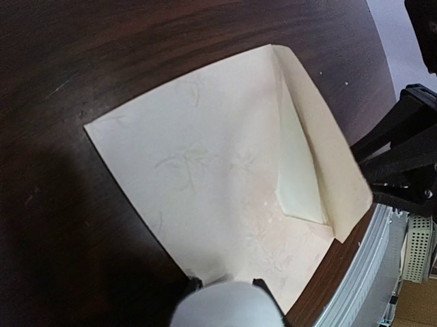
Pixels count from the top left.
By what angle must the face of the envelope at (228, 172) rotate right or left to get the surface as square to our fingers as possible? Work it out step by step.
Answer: Normal (right, down, forward): x=0.60, y=-0.02, z=-0.80
Fingers: x=0.03, y=-0.38, z=0.92
Result: Turn it 41° left
